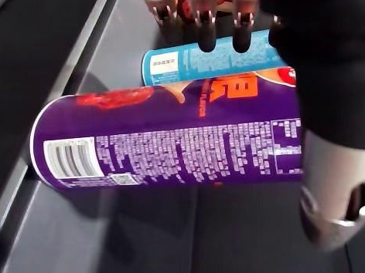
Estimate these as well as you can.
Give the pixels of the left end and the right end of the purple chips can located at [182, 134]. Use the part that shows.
[30, 154] and [300, 118]
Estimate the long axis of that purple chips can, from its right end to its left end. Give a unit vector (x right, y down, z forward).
[-0.92, 0.11, 0.38]
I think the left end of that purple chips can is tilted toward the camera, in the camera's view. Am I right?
no
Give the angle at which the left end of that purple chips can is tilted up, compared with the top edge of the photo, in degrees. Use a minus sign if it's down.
-8
